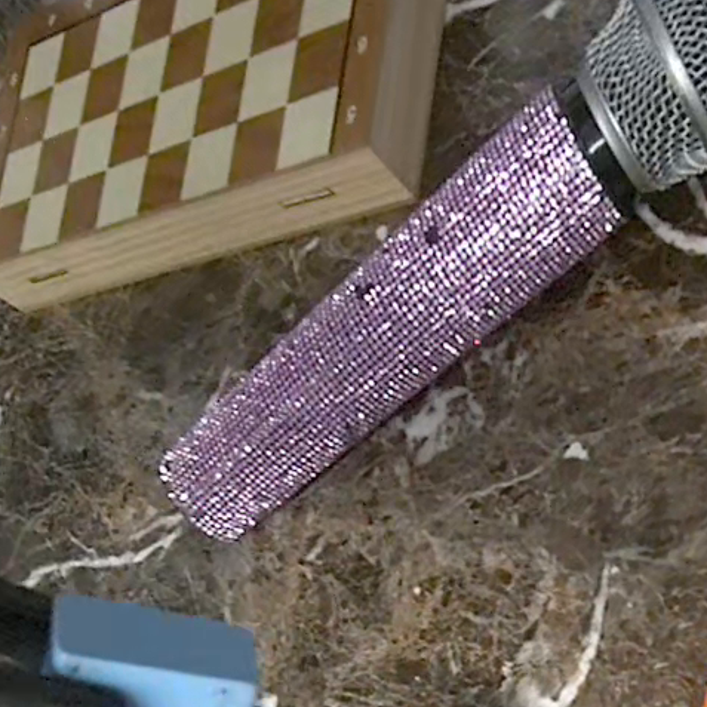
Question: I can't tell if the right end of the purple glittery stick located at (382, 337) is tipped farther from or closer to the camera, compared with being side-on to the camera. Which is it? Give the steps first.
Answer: Ends: right (591, 158); left (182, 510)
Axis, left to right (right, down, forward): x=0.73, y=-0.58, z=-0.36
Result: closer

